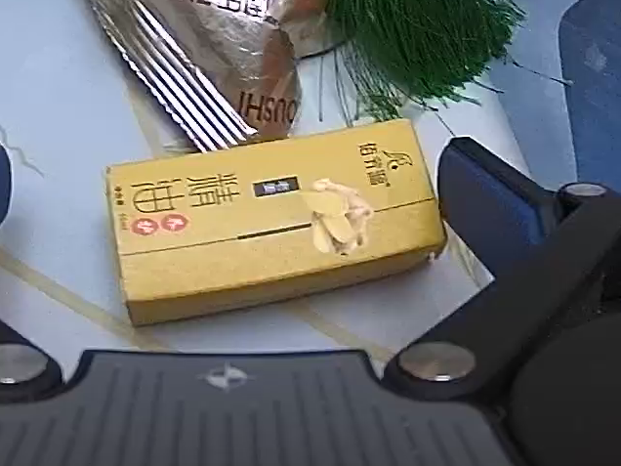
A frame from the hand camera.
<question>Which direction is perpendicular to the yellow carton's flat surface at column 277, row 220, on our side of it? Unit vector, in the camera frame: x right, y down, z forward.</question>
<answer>[0.17, -0.25, -0.95]</answer>
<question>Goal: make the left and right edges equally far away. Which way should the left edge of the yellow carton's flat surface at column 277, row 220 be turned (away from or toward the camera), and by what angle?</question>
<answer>turn it 8 degrees away from the camera</answer>
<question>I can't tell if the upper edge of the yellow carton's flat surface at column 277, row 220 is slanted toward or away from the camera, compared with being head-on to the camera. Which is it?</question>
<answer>away</answer>
